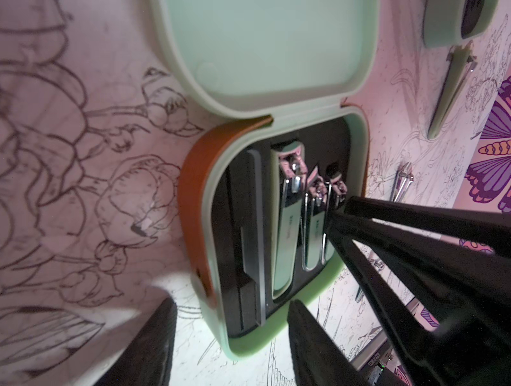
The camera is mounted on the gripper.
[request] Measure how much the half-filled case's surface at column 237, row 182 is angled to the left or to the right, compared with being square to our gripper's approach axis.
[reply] Right by 33°
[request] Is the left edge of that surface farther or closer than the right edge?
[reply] Closer
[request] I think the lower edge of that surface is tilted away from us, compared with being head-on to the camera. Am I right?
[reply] Yes
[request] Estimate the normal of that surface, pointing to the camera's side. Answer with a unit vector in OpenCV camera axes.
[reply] (0.61, 0.30, -0.73)
